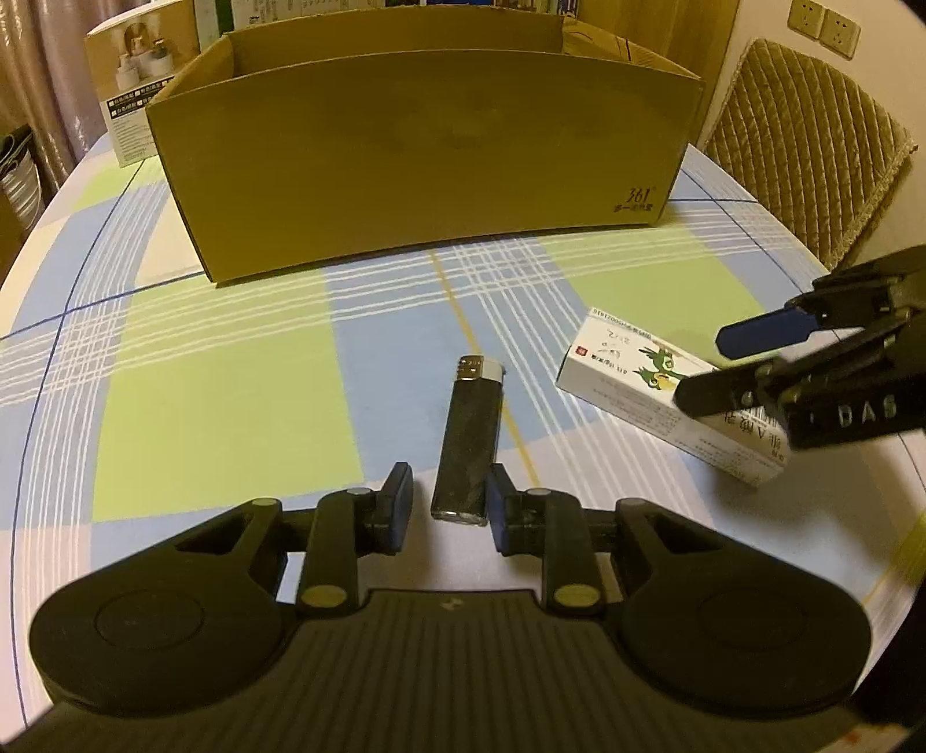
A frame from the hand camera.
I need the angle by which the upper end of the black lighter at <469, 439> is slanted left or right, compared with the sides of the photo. 10° right
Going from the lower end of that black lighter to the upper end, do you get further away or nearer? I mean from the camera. further away
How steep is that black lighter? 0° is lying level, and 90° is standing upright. 3°
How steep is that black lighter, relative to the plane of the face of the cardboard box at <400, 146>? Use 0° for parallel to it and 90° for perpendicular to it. 64°
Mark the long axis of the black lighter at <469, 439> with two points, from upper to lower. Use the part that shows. <484, 355> and <454, 522>
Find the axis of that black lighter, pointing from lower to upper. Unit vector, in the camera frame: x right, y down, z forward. (0.16, -0.77, 0.62)
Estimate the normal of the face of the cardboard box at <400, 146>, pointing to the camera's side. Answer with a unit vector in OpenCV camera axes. (0.27, 0.82, -0.51)
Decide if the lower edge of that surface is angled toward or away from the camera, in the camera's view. away
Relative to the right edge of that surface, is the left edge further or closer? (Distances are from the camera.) closer
